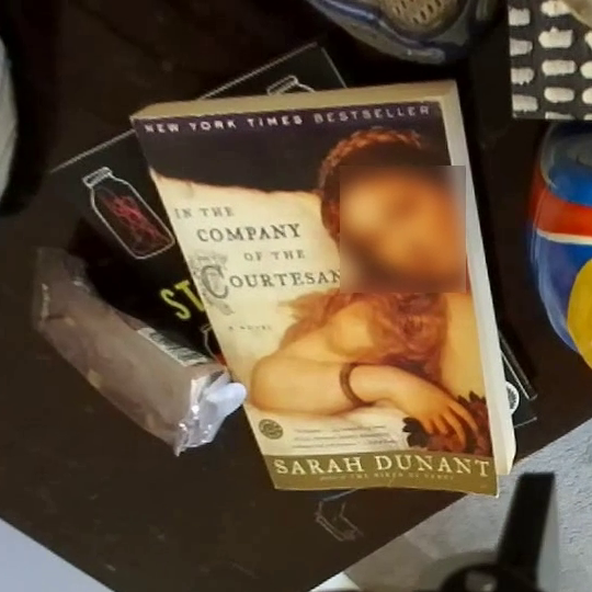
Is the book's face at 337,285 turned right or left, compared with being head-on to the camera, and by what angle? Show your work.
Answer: Normal (right, down, forward): (-0.31, 0.45, -0.84)
Result: Left by 18 deg
